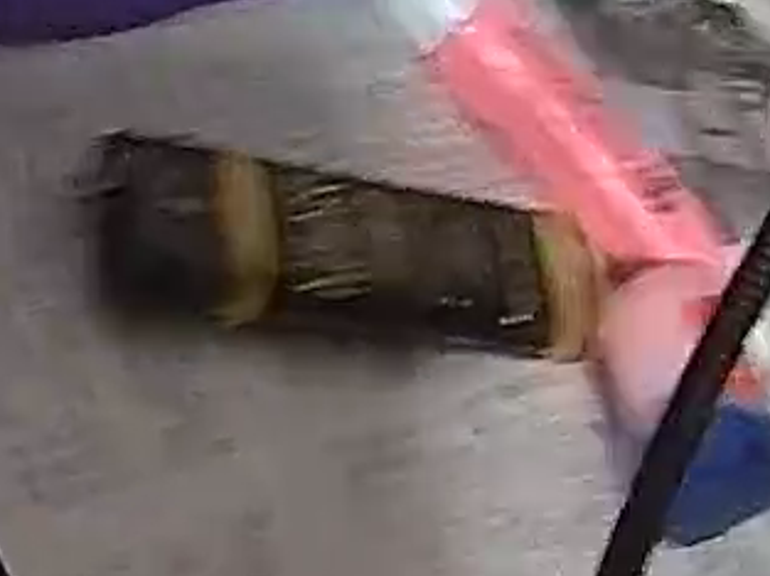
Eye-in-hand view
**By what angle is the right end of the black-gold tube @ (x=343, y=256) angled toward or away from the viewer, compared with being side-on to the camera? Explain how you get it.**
Ends: right (x=601, y=299); left (x=82, y=213)
Axis, left to right (right, down, forward): x=0.80, y=0.13, z=0.59
Result: away by 35°

